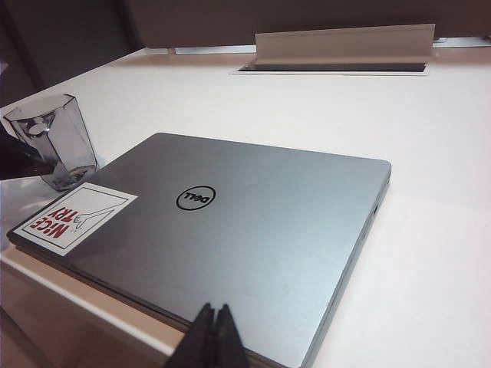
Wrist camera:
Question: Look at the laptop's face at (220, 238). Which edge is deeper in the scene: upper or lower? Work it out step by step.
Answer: Normal (right, down, forward): (-0.16, -0.82, -0.55)
Result: upper

